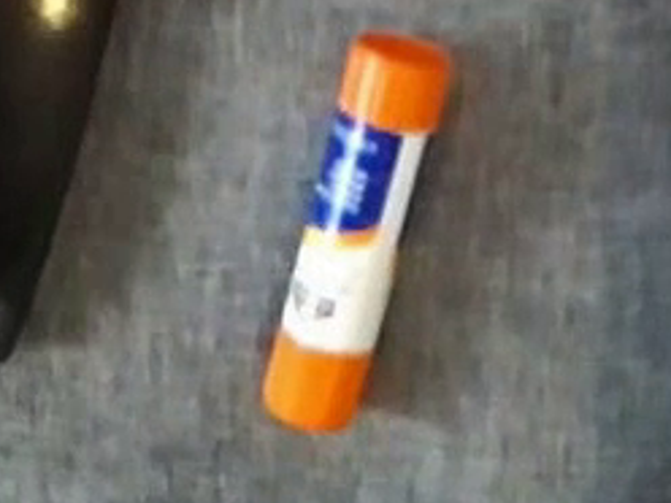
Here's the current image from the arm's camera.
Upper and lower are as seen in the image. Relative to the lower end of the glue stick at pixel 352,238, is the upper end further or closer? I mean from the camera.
closer
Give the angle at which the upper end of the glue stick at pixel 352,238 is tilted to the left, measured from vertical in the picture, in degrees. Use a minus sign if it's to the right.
-13
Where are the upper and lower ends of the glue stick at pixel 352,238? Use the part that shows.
400,34 and 306,430
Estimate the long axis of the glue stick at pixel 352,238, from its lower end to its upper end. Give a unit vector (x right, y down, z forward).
x=0.22, y=-0.92, z=-0.32
